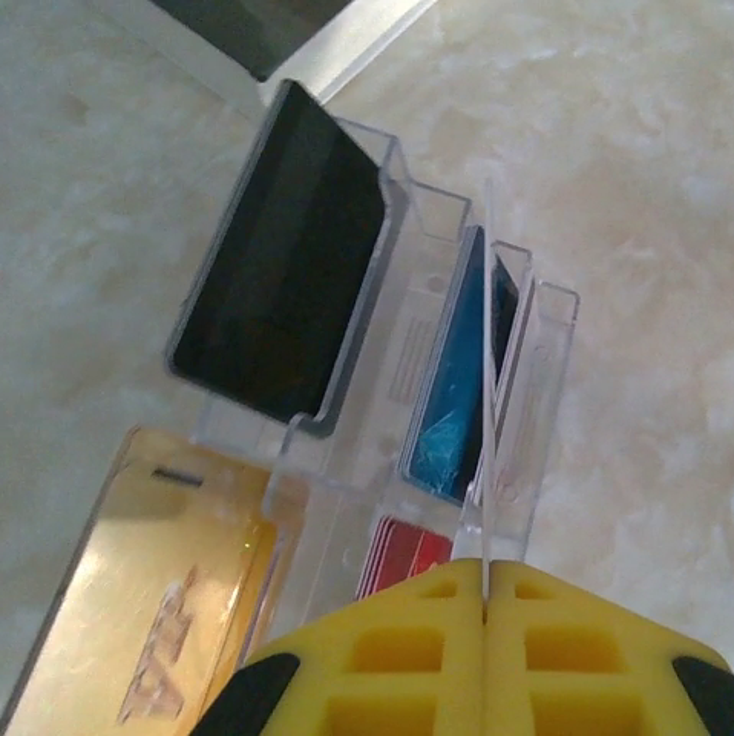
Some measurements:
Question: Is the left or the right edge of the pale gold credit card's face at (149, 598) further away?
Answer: The right edge.

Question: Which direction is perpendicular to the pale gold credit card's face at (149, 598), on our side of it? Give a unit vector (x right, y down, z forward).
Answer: x=0.74, y=0.03, z=-0.67

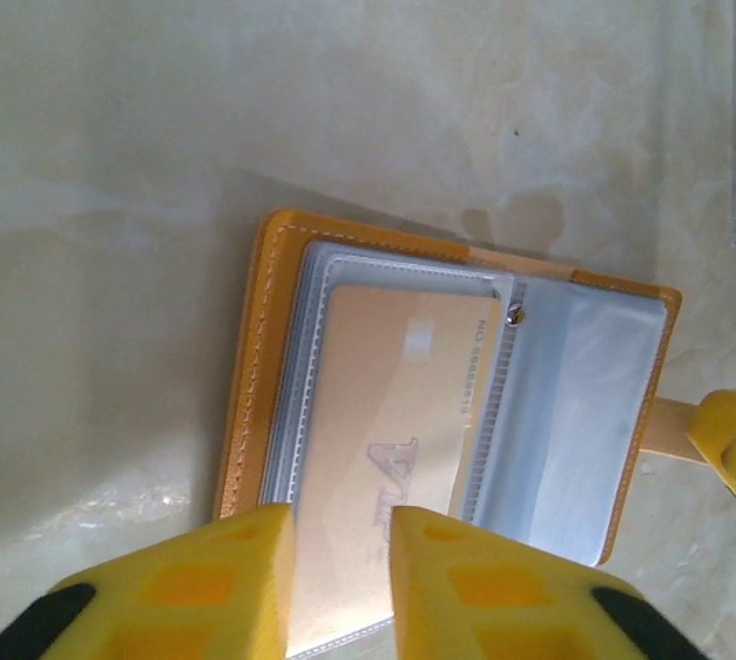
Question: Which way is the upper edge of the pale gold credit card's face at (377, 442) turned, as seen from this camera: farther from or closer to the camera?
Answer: Closer to the camera.

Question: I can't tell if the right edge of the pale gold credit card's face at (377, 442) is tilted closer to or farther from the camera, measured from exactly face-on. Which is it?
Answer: Farther from the camera.

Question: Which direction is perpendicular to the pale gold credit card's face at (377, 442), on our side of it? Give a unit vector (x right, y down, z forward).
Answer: x=0.58, y=0.21, z=-0.78

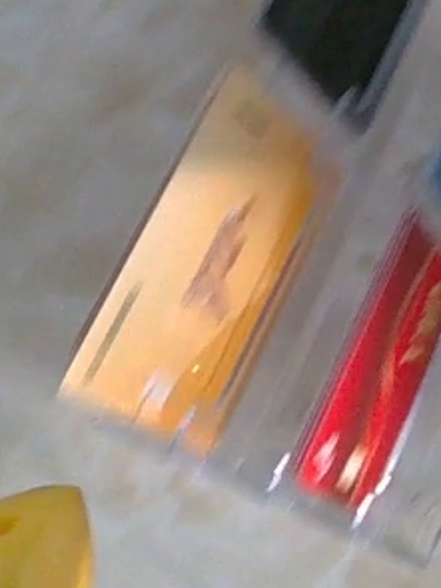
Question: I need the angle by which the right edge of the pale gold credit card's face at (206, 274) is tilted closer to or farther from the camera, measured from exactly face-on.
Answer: 39 deg farther from the camera.

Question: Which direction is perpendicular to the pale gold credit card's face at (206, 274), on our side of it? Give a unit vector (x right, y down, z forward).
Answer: x=0.63, y=0.16, z=-0.76

